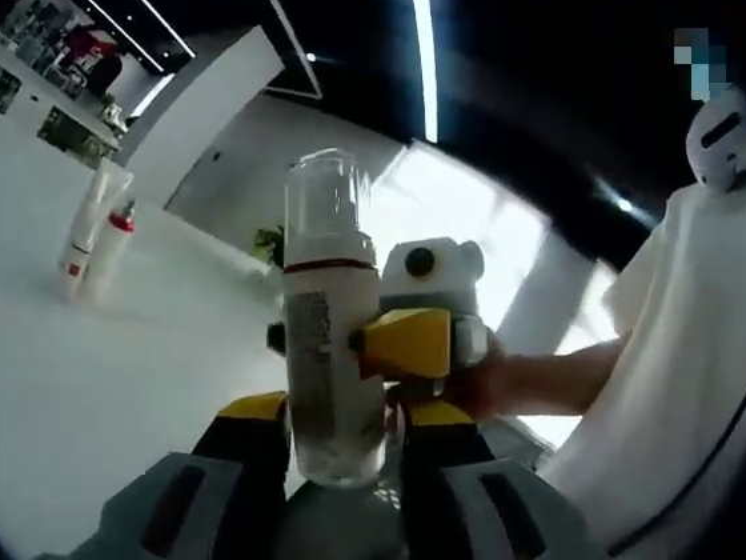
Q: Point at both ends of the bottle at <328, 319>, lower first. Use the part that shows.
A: <338, 487> and <323, 150>
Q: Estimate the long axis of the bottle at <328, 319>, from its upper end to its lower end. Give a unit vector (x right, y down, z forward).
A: (0.06, 0.99, -0.11)
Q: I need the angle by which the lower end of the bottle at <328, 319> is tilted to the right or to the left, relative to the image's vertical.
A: 2 deg to the right.
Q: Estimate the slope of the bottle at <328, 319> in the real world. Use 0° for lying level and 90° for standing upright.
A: 51 deg.
